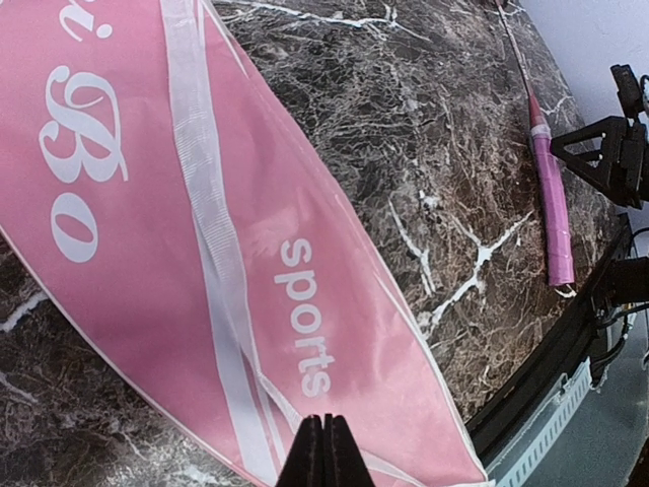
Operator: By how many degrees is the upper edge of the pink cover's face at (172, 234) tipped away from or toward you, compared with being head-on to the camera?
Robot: Away by 9 degrees.
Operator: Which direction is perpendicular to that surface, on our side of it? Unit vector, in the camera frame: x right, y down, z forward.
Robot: [0.39, -0.14, -0.91]
